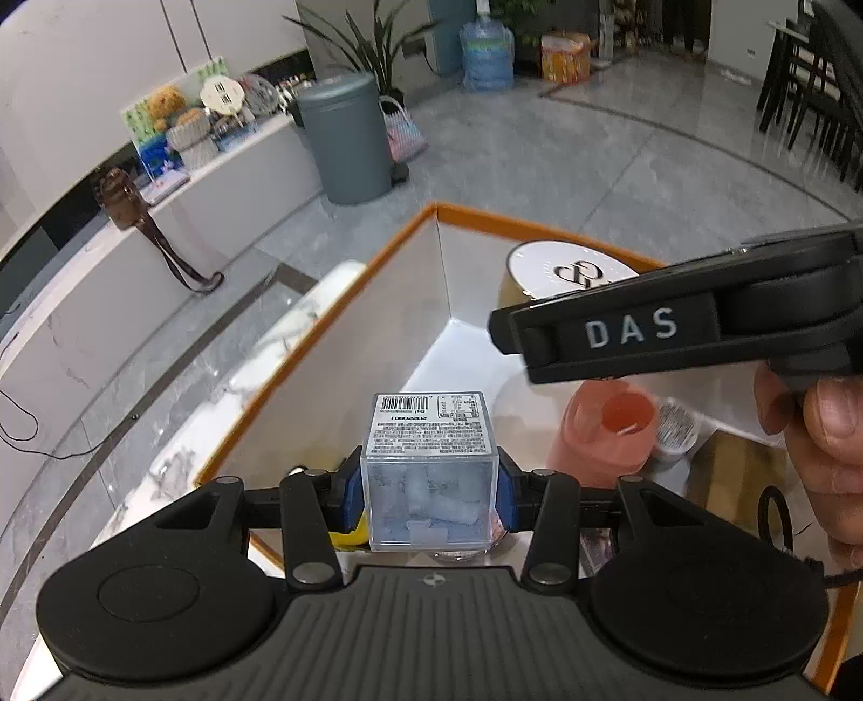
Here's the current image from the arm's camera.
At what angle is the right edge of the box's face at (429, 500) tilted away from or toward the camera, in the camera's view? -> 0 degrees
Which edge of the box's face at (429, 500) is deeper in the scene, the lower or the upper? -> the lower edge
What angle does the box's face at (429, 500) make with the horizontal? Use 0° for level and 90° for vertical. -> 51 degrees
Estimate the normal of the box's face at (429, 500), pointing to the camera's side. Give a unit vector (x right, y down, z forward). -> [0.00, 0.23, -0.97]
